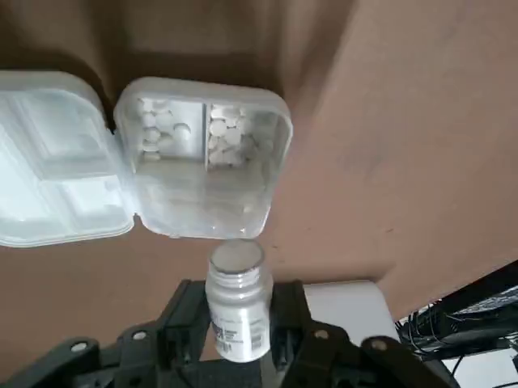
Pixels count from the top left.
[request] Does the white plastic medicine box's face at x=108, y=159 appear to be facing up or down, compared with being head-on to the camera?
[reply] down
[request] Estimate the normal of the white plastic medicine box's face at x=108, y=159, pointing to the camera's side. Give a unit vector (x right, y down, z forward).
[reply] x=0.13, y=0.81, z=-0.57
